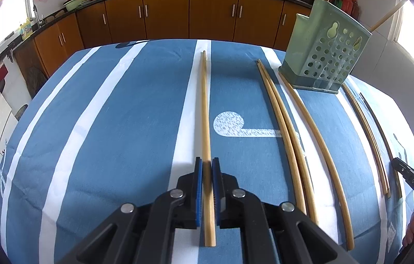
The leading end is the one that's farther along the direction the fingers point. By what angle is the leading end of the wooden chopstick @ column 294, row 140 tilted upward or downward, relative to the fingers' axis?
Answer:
37° upward.
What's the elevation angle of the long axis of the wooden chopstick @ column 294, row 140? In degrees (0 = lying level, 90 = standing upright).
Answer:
0°.
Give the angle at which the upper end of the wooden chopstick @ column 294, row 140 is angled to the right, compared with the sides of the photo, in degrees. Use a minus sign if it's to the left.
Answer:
-18
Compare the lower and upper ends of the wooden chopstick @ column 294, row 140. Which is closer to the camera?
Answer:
The lower end.
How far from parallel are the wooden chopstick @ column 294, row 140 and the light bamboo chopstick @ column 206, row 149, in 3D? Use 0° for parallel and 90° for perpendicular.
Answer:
2°.
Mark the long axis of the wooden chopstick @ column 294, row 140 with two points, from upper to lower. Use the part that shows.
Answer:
column 259, row 59 and column 313, row 225
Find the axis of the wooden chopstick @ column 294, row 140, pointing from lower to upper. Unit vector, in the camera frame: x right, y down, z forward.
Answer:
x=-0.01, y=-0.82, z=0.58
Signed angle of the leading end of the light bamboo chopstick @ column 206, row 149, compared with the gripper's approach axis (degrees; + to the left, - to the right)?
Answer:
2
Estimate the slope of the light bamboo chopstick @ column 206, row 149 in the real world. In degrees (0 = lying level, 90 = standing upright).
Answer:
1°.
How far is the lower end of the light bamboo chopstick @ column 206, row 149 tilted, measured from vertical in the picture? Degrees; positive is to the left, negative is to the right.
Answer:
-2
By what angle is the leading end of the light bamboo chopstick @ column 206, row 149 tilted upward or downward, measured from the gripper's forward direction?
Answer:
35° upward.
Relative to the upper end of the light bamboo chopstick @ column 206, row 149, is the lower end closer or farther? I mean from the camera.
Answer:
Closer.
